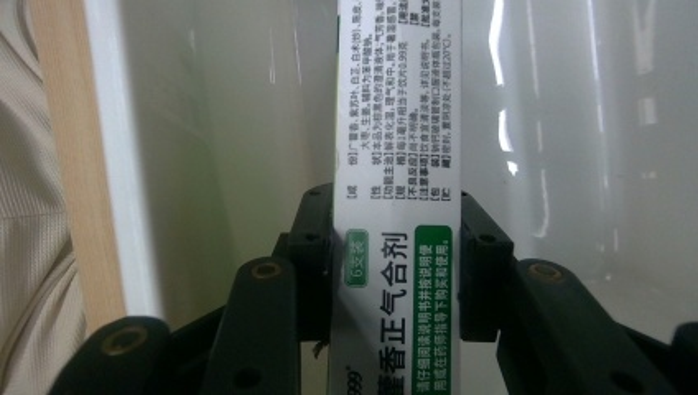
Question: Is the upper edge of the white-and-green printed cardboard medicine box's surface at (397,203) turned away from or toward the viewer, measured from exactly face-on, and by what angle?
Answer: away by 4°

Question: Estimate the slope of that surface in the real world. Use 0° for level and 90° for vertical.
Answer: 9°

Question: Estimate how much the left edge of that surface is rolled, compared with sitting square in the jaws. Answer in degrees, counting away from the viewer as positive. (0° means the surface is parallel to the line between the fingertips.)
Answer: 2

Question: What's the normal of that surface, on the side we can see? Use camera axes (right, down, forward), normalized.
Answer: [-0.02, -0.08, -1.00]

